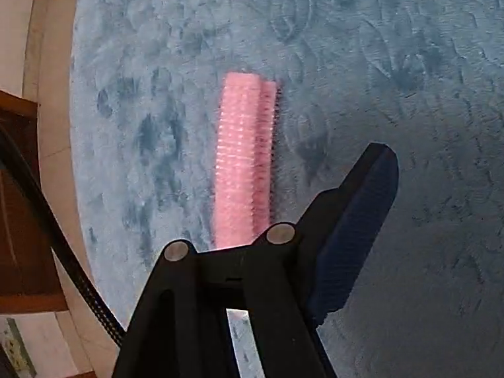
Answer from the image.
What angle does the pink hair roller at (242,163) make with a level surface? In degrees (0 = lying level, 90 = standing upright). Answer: 3 degrees
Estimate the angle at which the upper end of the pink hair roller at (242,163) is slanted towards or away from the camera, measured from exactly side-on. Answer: 0 degrees
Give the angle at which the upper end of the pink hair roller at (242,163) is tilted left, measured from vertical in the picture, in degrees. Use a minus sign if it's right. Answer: -3
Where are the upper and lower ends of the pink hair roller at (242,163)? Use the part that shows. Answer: (250,73) and (242,253)
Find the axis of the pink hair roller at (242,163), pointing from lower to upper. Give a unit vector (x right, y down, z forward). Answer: (0.07, -1.00, -0.06)
